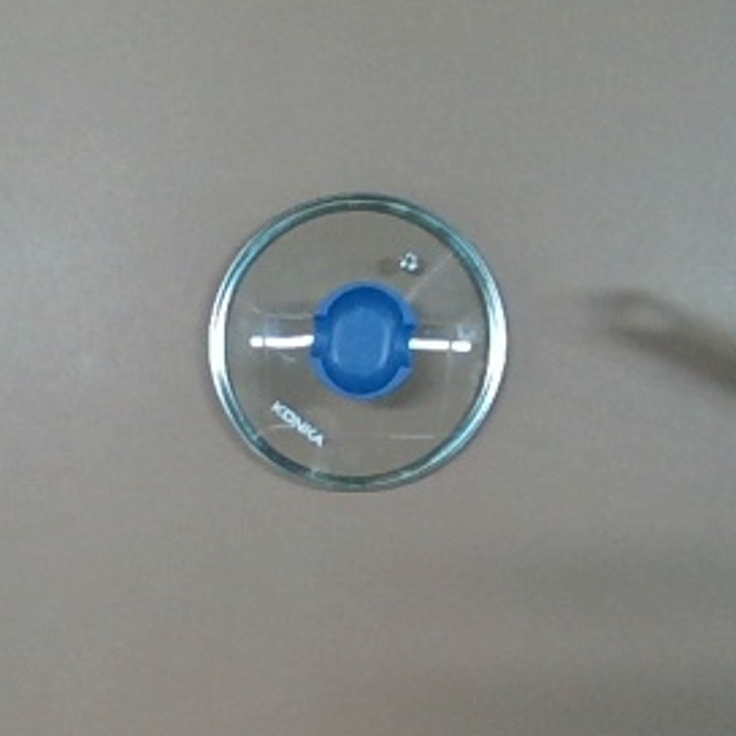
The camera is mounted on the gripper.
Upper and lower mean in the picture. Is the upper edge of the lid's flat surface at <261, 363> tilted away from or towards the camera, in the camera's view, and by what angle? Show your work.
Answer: Normal (right, down, forward): (0.10, -0.03, -0.99)
Result: 2° away.
